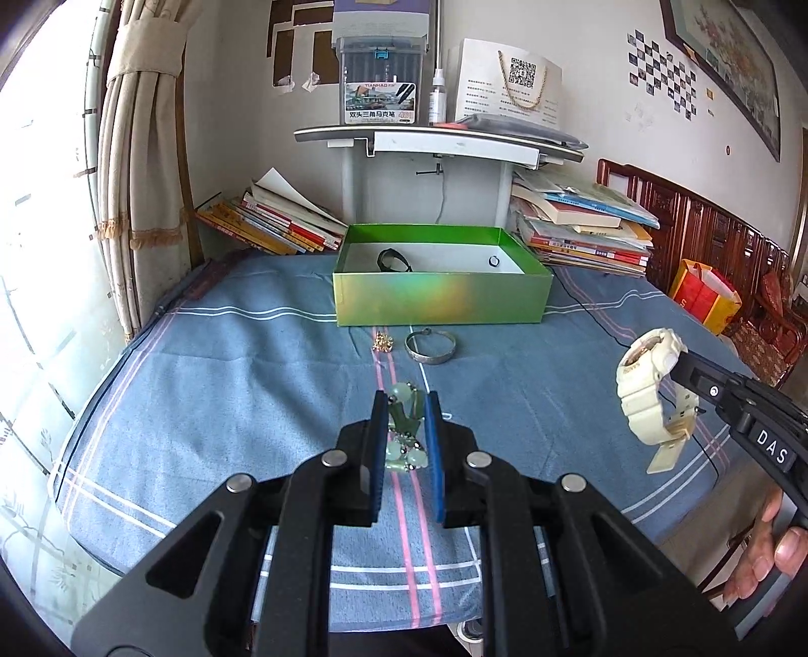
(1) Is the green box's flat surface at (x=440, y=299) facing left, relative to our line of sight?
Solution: no
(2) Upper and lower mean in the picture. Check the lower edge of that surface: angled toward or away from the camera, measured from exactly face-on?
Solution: away
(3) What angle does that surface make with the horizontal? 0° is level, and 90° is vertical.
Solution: 90°
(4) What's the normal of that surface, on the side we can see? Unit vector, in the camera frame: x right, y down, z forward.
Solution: [0.08, 0.58, -0.81]
